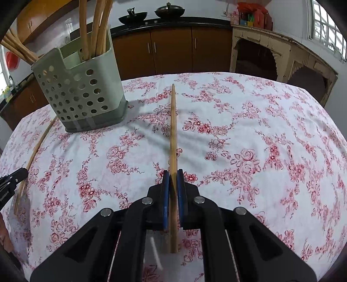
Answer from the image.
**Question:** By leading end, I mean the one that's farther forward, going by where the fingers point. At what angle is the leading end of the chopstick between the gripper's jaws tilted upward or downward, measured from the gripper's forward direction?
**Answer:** 36 degrees upward

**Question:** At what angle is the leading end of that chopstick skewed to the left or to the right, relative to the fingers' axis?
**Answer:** 0 degrees

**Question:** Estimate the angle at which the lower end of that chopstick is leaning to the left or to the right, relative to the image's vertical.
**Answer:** 0 degrees

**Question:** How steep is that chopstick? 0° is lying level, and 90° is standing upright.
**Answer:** 1 degree

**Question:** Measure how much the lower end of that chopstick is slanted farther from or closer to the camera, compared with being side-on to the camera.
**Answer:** 43 degrees closer to the camera

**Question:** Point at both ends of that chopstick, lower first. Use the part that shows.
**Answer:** x=173, y=253 and x=173, y=84

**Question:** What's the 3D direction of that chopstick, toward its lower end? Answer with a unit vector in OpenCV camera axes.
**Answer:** [0.00, 0.77, -0.64]

